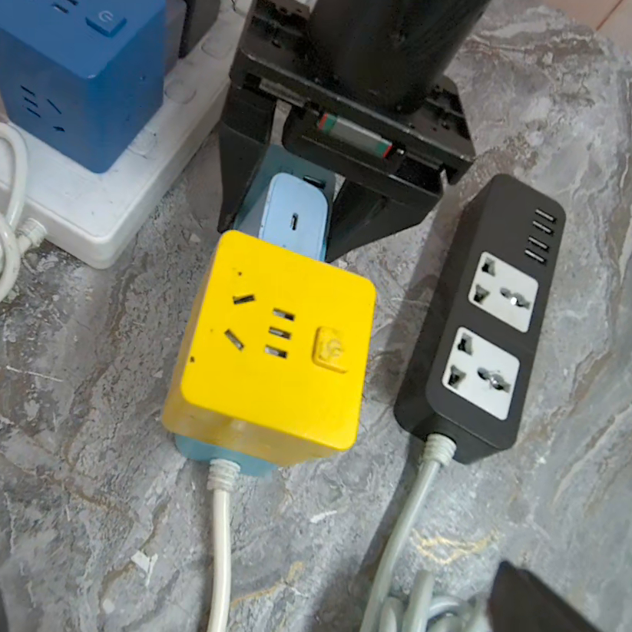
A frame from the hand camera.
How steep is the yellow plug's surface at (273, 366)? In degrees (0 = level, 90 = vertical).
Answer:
6°
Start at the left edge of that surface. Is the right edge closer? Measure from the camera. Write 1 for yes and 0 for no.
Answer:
0
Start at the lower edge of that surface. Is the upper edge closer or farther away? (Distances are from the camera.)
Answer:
farther away
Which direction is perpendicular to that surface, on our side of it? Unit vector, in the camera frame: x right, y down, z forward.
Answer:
[0.33, -0.31, -0.89]
